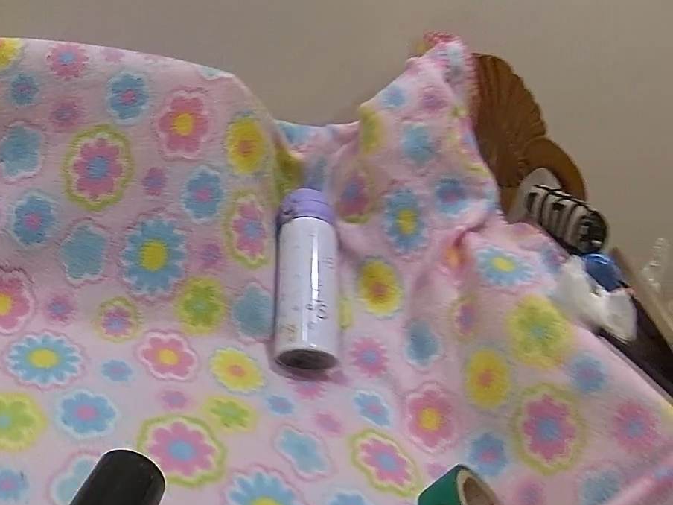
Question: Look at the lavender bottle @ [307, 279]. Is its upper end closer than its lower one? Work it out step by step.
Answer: Ends: upper [304, 187]; lower [305, 371]
Axis, lower to upper (right, down, forward): x=-0.02, y=-0.84, z=0.54
Result: No.

